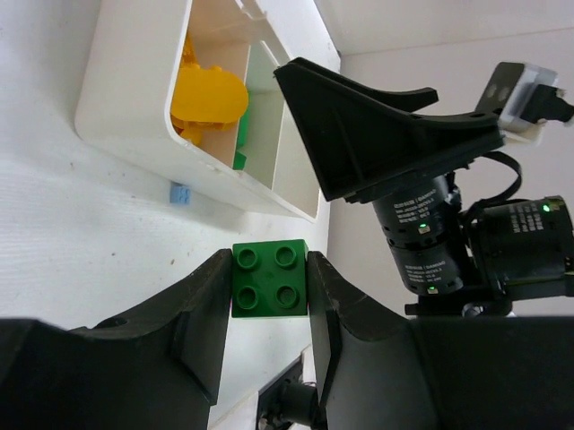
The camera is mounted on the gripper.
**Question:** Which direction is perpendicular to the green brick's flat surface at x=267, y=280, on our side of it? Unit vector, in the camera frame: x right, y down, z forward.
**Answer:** [-0.15, -0.32, -0.94]

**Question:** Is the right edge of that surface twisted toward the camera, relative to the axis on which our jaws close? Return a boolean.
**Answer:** true

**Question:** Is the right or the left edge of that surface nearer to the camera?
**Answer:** right

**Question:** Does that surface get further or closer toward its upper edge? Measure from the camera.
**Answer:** further

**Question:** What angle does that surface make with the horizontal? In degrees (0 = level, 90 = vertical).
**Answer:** 79 deg

